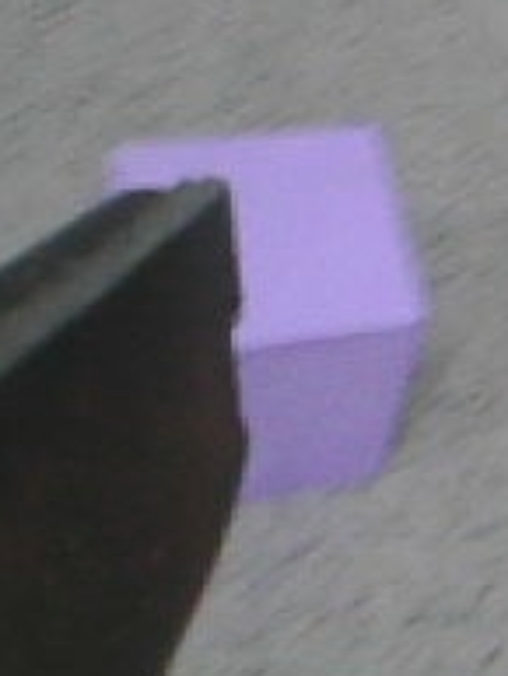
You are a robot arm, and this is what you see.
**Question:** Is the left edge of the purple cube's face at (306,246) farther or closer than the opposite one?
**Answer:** closer

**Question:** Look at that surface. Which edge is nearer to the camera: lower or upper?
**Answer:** lower

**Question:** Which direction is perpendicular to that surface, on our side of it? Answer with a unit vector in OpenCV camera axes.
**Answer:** (0.10, -0.62, -0.78)

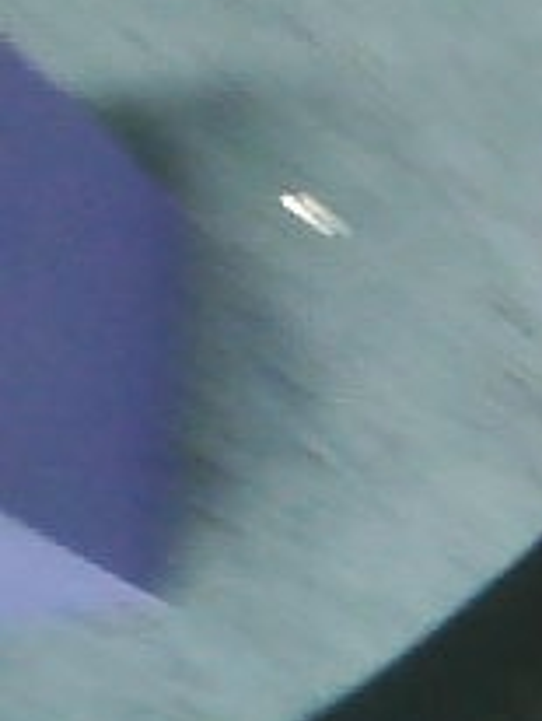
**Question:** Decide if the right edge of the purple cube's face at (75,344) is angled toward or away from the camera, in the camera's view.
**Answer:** away

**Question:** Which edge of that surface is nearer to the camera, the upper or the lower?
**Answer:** lower

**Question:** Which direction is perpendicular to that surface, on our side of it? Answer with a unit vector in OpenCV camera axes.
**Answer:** (0.94, -0.12, -0.33)

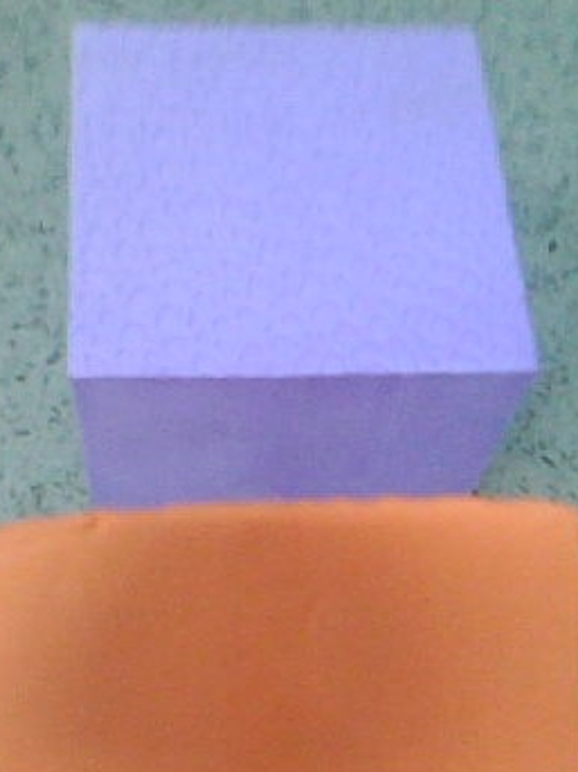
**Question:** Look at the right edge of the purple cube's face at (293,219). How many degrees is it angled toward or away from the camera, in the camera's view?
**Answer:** 5° away

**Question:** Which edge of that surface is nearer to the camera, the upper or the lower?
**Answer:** lower

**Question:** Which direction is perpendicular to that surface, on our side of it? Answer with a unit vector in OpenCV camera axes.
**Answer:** (0.07, -0.53, -0.85)

